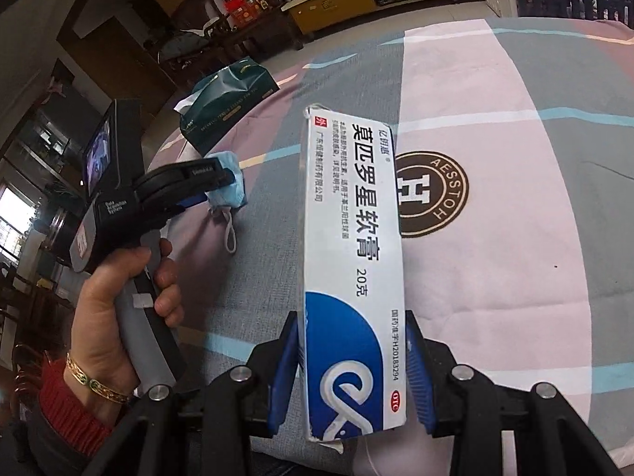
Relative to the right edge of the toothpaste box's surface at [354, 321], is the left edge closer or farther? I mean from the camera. Closer.
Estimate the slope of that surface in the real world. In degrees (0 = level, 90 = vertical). 48 deg.
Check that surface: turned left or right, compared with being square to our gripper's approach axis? Right.
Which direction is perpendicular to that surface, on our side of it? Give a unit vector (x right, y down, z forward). x=0.29, y=-0.22, z=-0.93
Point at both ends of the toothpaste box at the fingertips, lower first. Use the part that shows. [359, 440] and [343, 104]
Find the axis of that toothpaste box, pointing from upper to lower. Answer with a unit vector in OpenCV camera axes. x=0.02, y=0.97, z=-0.22
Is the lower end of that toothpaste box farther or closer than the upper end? Closer.
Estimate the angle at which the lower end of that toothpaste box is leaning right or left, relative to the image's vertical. Right by 3 deg.
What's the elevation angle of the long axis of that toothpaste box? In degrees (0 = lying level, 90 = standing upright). 18 deg.
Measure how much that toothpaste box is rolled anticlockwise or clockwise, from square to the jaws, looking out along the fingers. Anticlockwise by 3 deg.
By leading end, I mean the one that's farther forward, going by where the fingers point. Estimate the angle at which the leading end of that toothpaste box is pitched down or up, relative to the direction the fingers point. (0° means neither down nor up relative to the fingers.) Up by 64 deg.
